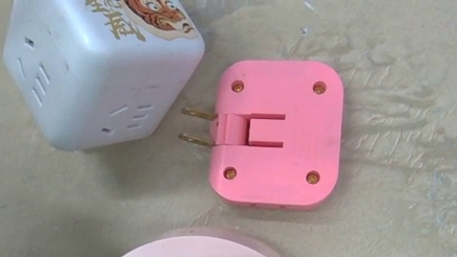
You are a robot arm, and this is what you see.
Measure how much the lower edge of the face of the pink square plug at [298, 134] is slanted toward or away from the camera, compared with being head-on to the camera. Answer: toward by 19°
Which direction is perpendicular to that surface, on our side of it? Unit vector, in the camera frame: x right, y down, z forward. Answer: x=-0.12, y=-0.34, z=-0.93
